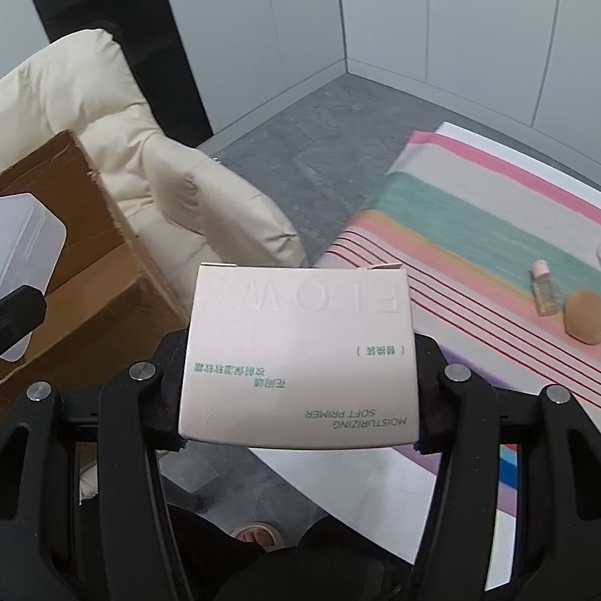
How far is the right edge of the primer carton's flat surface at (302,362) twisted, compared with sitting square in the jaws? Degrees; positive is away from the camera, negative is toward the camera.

-2

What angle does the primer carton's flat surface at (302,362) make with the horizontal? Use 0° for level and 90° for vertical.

11 degrees

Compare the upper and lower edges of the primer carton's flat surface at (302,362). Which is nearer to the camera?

lower

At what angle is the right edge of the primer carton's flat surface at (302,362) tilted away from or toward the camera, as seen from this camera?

toward by 1 degree

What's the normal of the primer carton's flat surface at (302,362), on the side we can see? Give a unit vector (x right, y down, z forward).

[-0.02, -0.33, -0.94]

